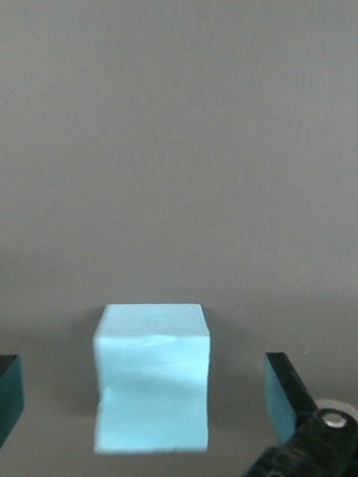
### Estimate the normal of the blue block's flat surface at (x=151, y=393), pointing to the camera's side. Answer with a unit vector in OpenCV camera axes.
(0.06, 0.16, -0.99)

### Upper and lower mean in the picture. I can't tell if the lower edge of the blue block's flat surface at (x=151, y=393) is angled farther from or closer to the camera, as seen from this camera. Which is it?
farther from the camera

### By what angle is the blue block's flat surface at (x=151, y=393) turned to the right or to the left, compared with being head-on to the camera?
0 deg

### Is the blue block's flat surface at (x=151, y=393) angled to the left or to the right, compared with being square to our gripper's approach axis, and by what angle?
2 deg to the right

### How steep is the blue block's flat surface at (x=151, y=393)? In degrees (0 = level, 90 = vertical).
1 deg

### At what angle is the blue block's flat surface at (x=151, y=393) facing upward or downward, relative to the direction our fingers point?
2 deg downward

